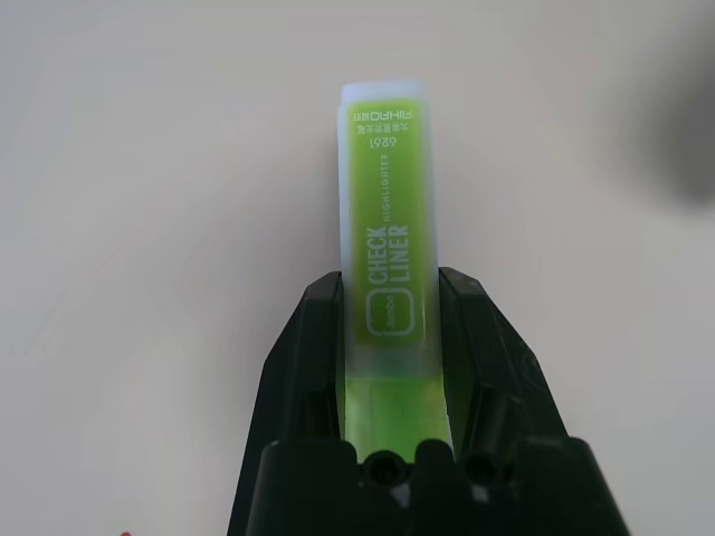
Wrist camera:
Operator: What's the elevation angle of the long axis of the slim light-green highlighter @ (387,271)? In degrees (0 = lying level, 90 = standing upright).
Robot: 7 degrees
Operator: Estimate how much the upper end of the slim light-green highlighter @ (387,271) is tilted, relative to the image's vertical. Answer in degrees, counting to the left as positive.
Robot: 2
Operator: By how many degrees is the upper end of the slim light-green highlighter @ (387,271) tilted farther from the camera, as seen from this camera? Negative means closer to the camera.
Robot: 7
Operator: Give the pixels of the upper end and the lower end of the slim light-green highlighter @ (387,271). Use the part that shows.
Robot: (379,81) and (395,460)
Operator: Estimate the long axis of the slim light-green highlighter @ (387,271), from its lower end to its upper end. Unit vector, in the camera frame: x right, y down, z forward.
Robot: x=-0.04, y=-0.99, z=0.11
